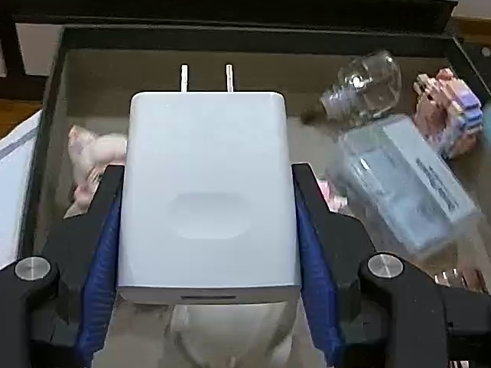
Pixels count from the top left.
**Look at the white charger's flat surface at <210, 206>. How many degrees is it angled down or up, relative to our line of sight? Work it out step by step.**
Normal (right, down, forward): x=0.06, y=-0.36, z=-0.93
Result: 18 degrees up

